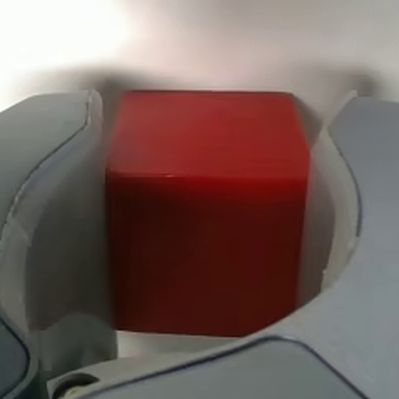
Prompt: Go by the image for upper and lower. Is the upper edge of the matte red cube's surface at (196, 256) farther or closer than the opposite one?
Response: closer

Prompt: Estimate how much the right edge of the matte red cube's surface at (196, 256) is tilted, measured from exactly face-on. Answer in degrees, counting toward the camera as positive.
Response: 1

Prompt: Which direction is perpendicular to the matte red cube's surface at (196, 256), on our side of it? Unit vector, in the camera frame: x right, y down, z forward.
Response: x=-0.01, y=0.53, z=-0.85

